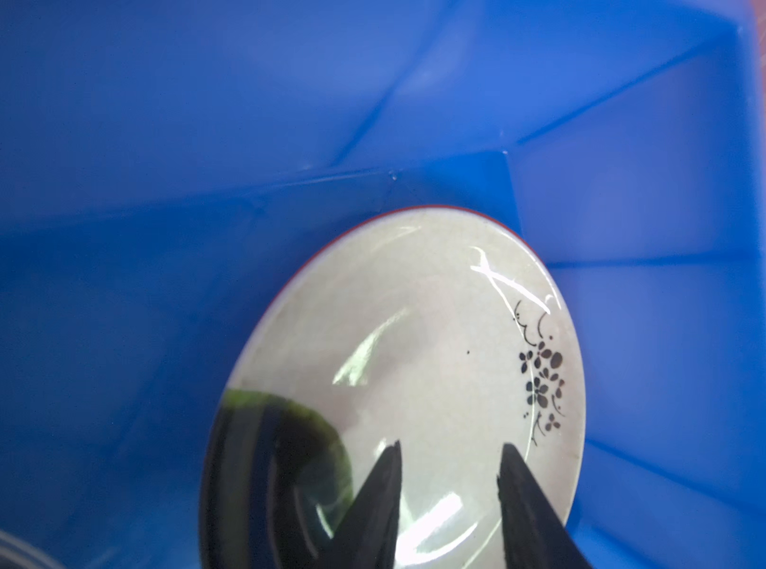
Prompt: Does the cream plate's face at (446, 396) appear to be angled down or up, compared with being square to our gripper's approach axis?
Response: up

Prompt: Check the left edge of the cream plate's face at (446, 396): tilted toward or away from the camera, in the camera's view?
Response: toward the camera

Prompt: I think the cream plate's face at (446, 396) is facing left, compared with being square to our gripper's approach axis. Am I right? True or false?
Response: false

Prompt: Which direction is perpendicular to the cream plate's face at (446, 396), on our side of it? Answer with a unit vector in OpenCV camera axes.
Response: x=0.37, y=0.00, z=-0.93

